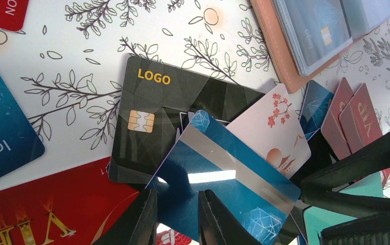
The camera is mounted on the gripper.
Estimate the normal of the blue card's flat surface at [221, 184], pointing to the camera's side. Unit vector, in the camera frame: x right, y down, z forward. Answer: (0.44, 0.09, -0.89)
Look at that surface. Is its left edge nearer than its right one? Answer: yes
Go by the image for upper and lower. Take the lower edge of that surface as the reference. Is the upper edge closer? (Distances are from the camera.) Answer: yes
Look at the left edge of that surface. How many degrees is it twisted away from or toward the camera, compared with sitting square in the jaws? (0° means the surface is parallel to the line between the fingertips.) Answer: toward the camera by 22 deg
